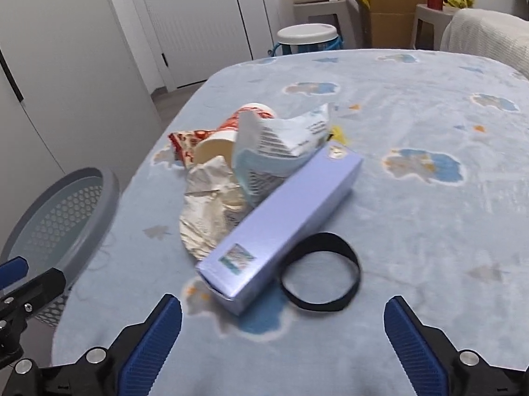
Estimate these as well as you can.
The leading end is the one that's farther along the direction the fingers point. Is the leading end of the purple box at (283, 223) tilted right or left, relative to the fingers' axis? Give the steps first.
Ends: upper (354, 150); lower (212, 296)
Axis, lower to upper (right, down, forward): [0.66, -0.62, 0.43]
Fingers: [0.06, -0.18, 0.98]
Result: right
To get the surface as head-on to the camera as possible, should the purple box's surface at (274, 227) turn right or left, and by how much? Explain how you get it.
Normal (right, down, forward): [-0.02, -0.59, -0.81]
Result: 0 degrees
